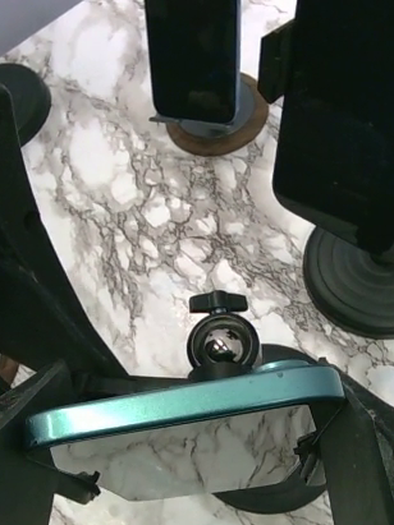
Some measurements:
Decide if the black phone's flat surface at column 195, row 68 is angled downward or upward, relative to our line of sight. down
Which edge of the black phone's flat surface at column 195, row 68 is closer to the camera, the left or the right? right
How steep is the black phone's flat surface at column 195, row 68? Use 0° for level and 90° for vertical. 61 deg
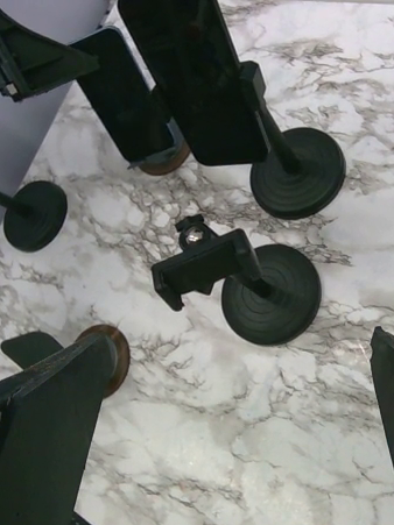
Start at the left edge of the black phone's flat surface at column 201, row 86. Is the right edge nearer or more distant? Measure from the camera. nearer
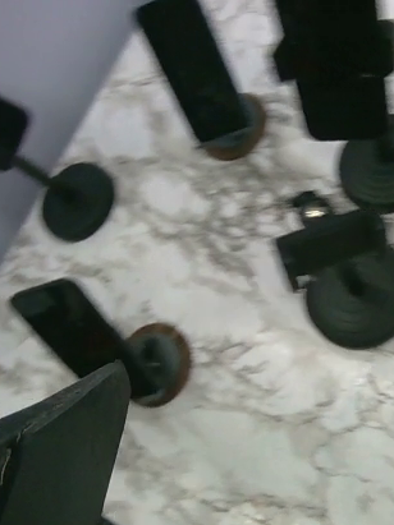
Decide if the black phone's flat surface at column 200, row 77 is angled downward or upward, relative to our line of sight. down
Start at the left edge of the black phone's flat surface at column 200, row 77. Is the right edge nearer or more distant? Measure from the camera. nearer
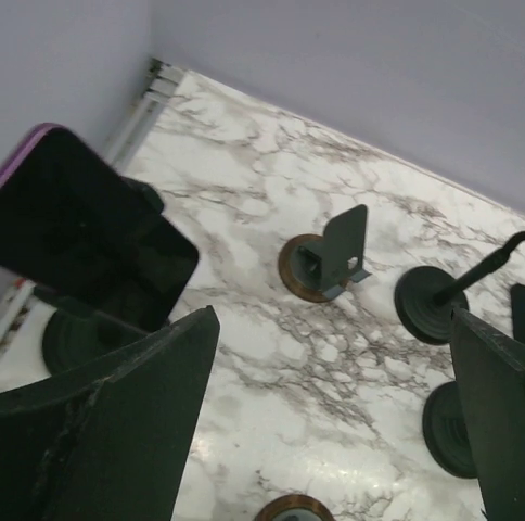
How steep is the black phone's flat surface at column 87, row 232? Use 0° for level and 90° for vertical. 64 deg
